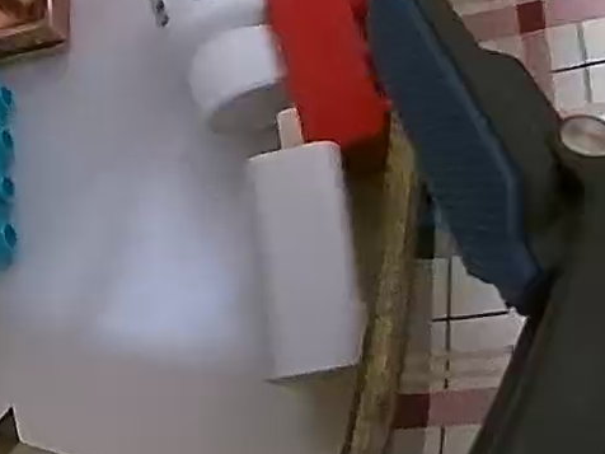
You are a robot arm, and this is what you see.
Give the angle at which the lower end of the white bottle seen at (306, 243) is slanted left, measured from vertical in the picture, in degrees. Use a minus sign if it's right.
-8

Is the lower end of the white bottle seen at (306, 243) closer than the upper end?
Yes

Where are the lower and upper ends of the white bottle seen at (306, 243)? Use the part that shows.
(323, 374) and (286, 110)

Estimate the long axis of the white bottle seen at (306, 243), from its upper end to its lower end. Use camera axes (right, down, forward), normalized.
(0.15, 0.94, -0.30)

